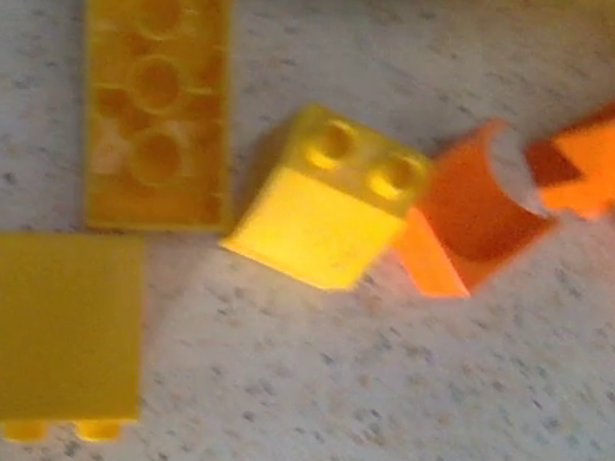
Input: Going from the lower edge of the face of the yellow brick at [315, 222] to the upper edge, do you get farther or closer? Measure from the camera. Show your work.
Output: Normal (right, down, forward): (0.00, 0.62, -0.79)
Result: Closer.
